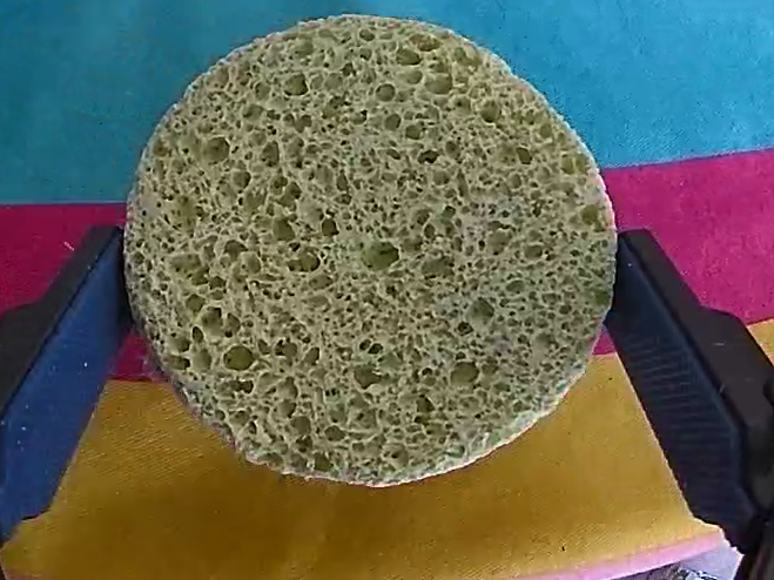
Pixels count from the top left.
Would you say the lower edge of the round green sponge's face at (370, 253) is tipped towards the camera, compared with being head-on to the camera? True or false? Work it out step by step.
Normal (right, down, forward): (0.03, -0.19, -0.98)
Result: True.
